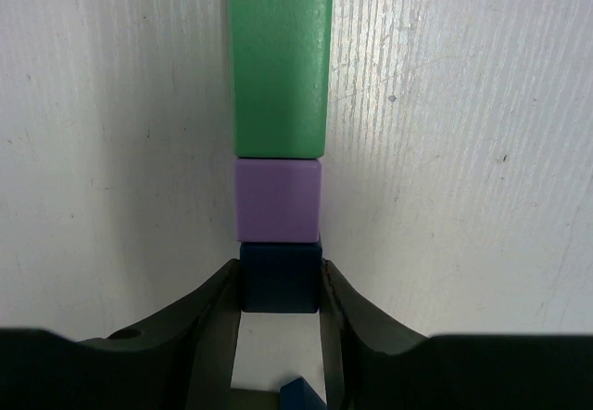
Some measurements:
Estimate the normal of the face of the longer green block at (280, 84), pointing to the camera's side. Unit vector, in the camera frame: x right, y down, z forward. (0.01, 0.33, -0.94)
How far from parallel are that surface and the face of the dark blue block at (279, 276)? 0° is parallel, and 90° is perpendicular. 2 deg
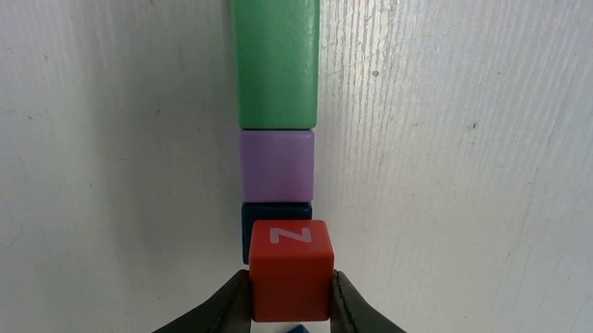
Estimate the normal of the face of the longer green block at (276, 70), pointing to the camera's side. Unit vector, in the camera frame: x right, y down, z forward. (0.04, 0.32, -0.95)
